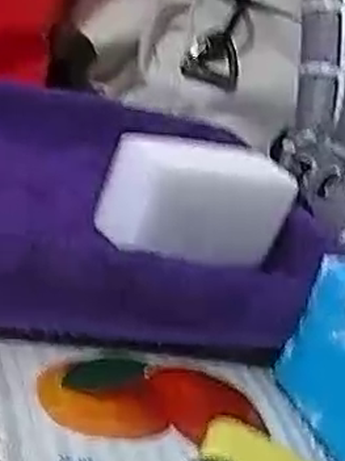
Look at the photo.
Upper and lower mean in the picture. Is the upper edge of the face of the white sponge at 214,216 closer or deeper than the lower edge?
closer

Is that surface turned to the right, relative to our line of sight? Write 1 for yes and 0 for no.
1

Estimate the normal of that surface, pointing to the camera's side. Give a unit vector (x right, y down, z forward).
[0.56, 0.43, -0.70]

